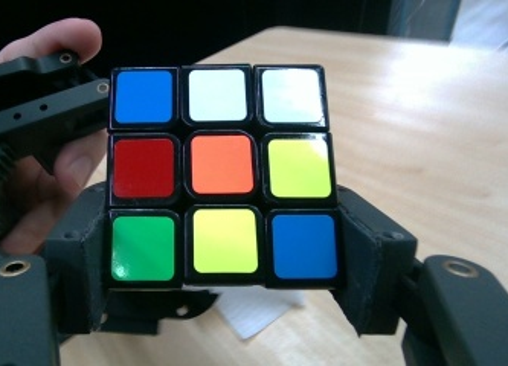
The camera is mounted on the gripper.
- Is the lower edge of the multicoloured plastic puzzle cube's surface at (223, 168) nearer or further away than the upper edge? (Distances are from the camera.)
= Nearer.
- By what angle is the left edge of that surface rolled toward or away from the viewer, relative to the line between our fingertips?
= 1° away from the viewer.
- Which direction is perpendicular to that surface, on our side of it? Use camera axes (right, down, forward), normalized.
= (0.18, -0.19, -0.97)
